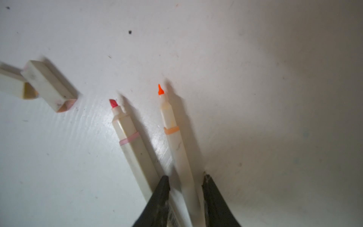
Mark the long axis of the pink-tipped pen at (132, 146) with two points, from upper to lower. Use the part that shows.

(111, 99) and (154, 196)

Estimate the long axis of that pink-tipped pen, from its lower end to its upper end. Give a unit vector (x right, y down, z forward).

x=-0.36, y=-0.92, z=-0.15

